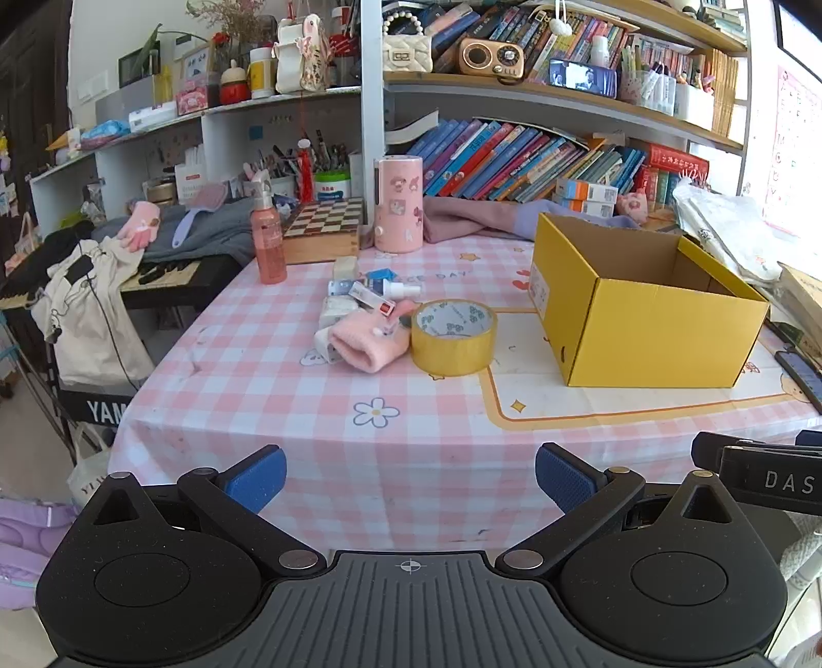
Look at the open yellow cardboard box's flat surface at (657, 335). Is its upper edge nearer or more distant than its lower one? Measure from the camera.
nearer
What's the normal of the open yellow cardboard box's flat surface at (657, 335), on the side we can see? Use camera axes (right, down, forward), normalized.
x=-0.07, y=0.55, z=-0.83
